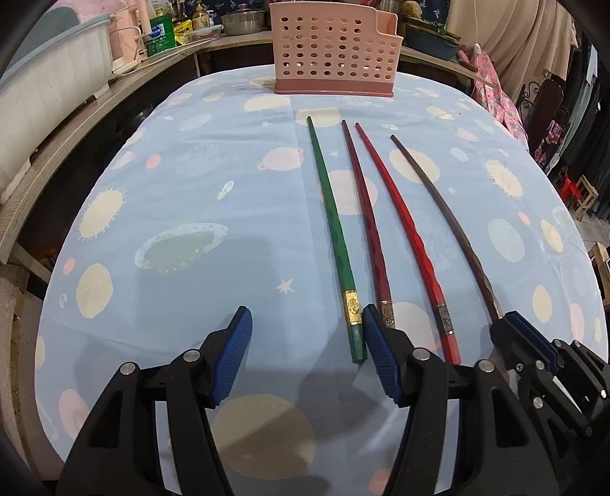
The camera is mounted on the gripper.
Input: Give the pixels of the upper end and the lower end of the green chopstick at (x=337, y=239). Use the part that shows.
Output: (x=307, y=116) and (x=361, y=363)
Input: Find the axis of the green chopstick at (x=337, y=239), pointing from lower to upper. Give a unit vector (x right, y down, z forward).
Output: (-0.10, -0.84, 0.53)
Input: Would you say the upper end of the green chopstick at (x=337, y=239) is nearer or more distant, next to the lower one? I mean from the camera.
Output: more distant
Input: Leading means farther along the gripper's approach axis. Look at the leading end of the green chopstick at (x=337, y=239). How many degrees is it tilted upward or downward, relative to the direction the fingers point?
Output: up by 42°
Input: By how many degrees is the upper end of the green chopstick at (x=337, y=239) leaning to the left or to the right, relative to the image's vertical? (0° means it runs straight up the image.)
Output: left by 12°
